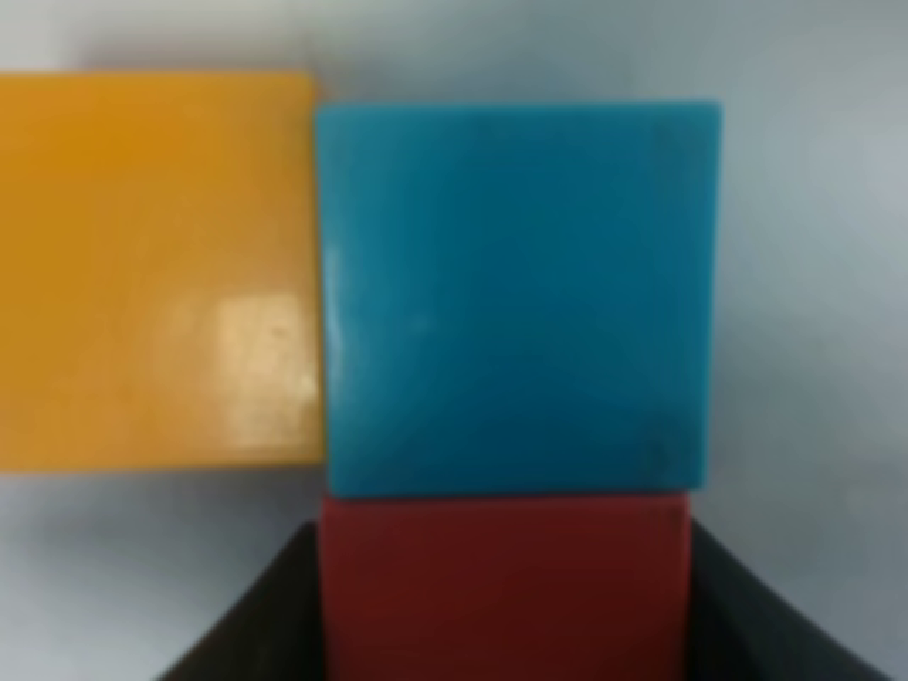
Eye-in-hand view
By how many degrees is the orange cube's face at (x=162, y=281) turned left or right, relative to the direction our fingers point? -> 0 deg
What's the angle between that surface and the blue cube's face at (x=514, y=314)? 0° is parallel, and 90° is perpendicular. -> 2 deg
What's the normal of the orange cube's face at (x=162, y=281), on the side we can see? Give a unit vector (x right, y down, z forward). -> (0.04, 0.15, -0.99)
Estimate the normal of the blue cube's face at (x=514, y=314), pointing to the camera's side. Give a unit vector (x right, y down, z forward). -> (0.02, 0.18, -0.98)
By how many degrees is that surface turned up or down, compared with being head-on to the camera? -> 9 deg down
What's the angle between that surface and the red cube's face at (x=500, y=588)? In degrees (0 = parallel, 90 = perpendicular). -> 0 deg
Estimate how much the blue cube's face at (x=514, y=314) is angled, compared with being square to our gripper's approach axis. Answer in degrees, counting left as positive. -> 0
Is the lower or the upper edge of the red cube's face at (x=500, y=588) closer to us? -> Upper
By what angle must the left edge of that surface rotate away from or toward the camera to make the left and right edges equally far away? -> Turn it 5 deg away from the camera
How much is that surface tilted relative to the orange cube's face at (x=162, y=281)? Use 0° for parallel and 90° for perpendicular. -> 2 deg
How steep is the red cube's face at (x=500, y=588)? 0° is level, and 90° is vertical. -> 1 deg
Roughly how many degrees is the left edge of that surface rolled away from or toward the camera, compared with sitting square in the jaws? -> 0 deg
